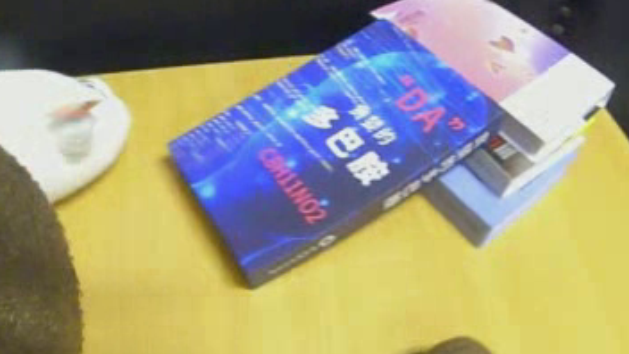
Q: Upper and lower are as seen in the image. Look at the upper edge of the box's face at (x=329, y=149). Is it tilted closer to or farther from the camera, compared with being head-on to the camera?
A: Farther from the camera
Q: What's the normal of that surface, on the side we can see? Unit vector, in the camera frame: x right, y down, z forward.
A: [-0.09, -0.53, -0.84]
